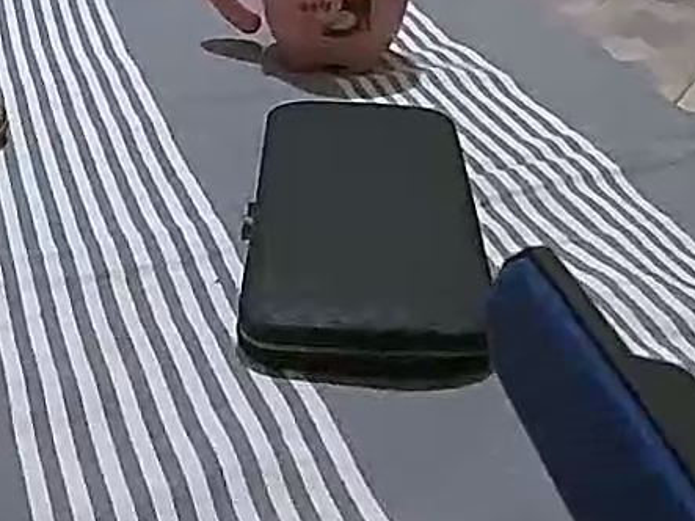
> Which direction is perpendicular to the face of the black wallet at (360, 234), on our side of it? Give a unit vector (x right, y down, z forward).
(0.11, -0.81, -0.57)
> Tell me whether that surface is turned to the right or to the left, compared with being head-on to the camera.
Right
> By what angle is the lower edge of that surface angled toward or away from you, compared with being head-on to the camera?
56° toward
